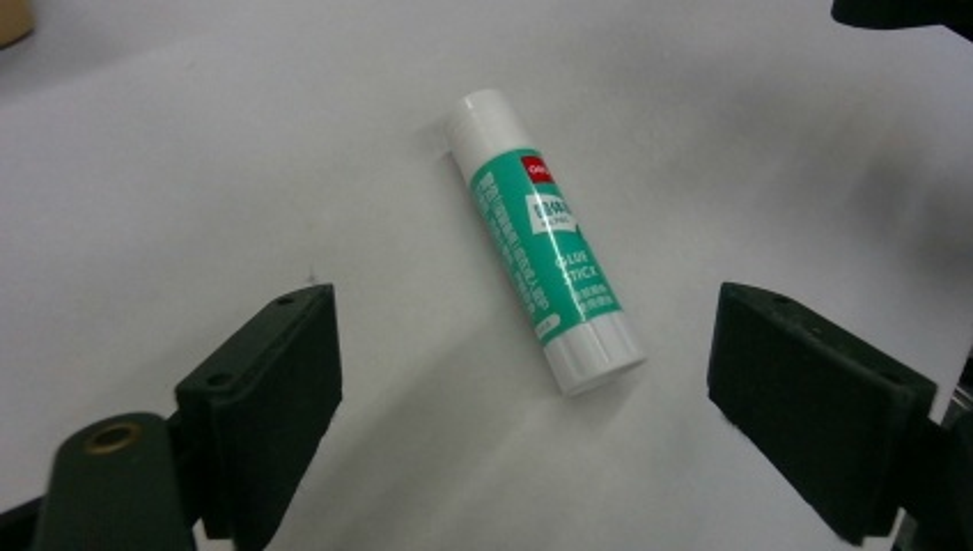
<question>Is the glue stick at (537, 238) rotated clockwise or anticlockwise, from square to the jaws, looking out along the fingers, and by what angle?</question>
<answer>Anticlockwise by 30 degrees.</answer>
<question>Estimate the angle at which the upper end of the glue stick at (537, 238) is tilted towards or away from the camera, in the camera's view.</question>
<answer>Away by 24 degrees.</answer>
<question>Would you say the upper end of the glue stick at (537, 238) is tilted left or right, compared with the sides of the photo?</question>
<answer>Left.</answer>
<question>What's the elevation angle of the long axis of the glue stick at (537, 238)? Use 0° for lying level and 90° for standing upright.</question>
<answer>1 degree.</answer>
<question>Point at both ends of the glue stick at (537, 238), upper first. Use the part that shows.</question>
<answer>(464, 96) and (610, 379)</answer>
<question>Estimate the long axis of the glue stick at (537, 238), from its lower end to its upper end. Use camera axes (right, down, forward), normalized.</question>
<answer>[-0.39, -0.85, 0.36]</answer>
